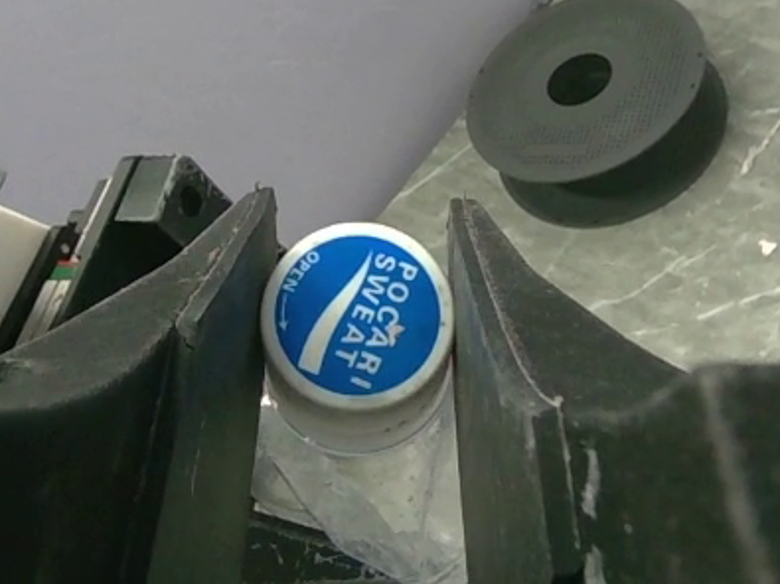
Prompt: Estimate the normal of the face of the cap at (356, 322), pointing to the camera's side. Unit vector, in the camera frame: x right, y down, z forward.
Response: [0.02, -0.30, -0.95]

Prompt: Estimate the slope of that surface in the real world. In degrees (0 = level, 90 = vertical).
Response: 35°

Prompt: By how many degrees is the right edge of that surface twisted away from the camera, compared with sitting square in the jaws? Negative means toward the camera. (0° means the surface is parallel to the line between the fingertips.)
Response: 2

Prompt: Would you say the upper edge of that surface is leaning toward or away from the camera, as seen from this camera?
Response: Away

